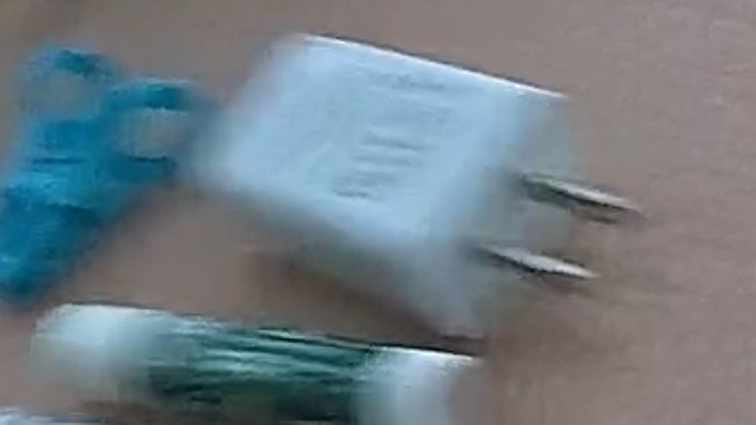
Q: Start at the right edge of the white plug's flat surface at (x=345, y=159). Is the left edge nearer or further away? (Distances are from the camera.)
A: Further away.
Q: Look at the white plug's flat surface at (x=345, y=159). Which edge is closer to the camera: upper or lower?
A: Lower.
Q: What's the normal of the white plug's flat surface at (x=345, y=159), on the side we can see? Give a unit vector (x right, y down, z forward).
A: x=-0.37, y=-0.58, z=-0.73
